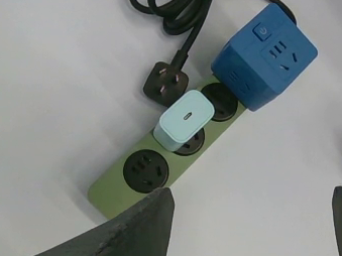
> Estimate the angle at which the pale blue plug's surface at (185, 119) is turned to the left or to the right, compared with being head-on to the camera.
to the right by 9 deg
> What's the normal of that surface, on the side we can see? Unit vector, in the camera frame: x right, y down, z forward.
x=0.12, y=-0.21, z=-0.97
